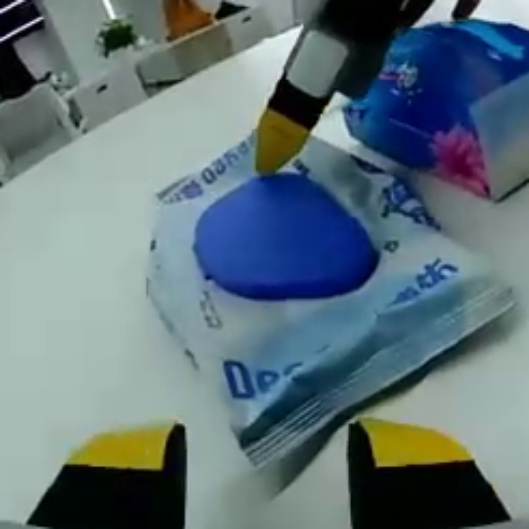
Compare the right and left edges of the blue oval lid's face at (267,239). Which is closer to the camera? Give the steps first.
Normal (right, down, forward): [-0.30, -0.75, -0.59]
Result: The right edge
